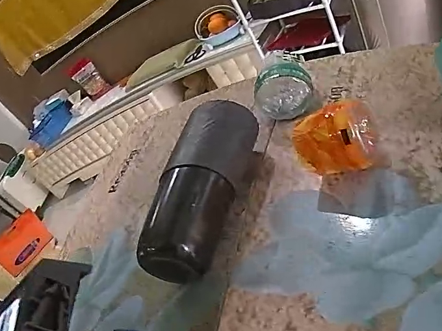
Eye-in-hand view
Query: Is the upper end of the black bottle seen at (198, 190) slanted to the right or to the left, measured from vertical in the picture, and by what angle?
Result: To the right by 21°
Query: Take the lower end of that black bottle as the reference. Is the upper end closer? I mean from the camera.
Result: Nope
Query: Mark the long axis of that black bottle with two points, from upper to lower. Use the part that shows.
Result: (235, 102) and (167, 280)
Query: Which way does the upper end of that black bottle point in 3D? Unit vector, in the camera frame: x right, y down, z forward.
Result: x=0.28, y=-0.79, z=0.55
